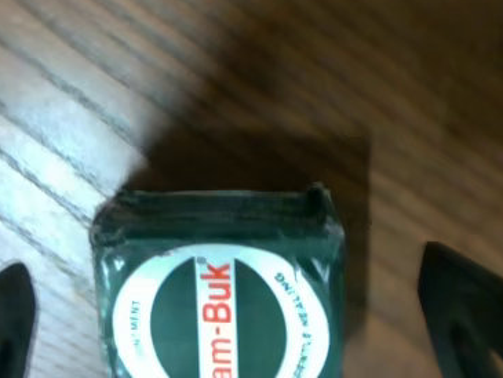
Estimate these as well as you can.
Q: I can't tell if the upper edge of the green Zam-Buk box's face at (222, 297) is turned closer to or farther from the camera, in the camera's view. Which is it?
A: Closer.
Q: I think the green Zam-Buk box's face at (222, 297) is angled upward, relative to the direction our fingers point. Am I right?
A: Yes.
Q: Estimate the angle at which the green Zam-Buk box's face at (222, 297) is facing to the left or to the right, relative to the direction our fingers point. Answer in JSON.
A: {"direction": "left", "degrees": 4}
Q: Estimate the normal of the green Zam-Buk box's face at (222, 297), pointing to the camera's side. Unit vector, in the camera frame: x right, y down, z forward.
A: x=0.01, y=0.38, z=-0.92
